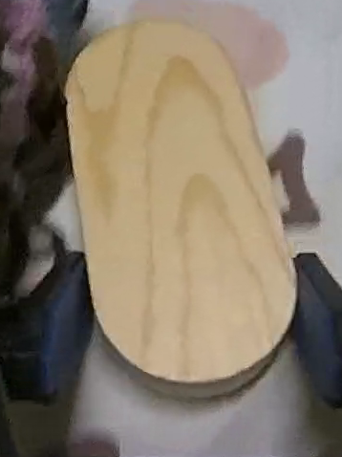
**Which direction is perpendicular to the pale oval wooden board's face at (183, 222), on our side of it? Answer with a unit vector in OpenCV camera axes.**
(-0.02, -0.36, -0.93)

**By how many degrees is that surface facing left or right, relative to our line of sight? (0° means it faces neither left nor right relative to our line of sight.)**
0°

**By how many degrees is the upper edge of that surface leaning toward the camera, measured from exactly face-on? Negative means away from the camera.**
-22

